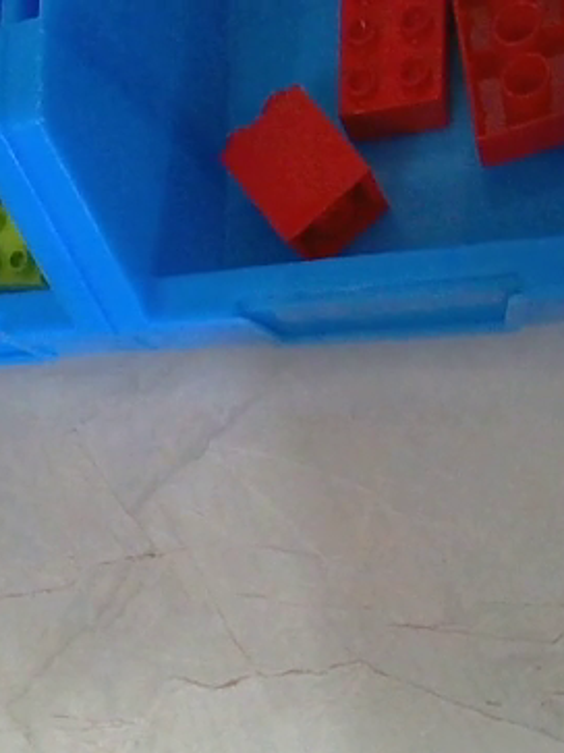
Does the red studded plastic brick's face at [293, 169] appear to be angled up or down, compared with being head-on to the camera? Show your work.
Normal (right, down, forward): x=-0.27, y=-0.22, z=-0.94
Result: up
